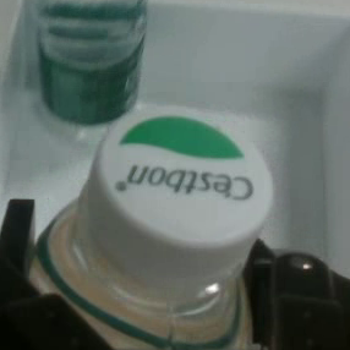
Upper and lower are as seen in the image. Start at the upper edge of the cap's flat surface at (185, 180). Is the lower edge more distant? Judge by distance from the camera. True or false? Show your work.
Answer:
Normal (right, down, forward): [0.20, -0.69, -0.69]
Result: False
